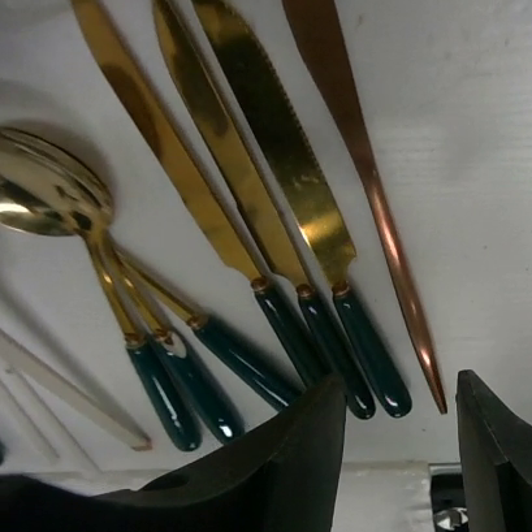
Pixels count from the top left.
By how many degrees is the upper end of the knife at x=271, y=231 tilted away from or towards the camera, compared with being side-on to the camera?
towards by 28 degrees
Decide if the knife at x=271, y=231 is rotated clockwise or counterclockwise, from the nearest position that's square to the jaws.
counterclockwise
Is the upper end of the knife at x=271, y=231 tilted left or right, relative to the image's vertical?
left
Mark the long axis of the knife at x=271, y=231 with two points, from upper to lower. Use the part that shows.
x=149, y=2 and x=370, y=416
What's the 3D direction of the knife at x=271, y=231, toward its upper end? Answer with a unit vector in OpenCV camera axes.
(-0.43, -0.78, -0.45)
